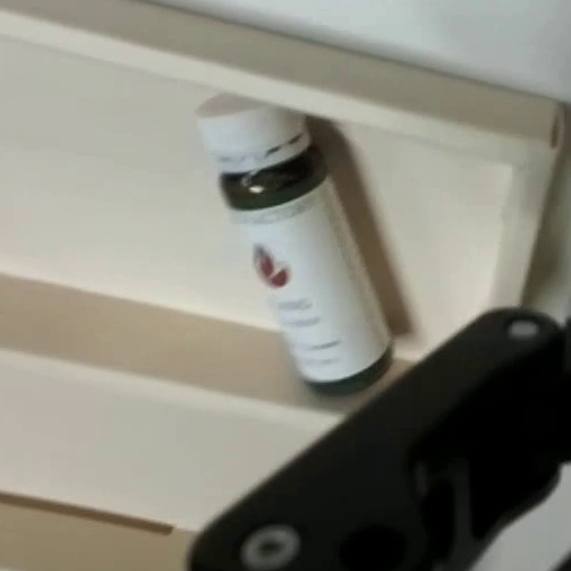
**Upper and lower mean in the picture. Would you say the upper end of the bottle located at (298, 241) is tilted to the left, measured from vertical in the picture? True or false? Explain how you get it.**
Ends: upper (235, 90); lower (360, 389)
Result: True

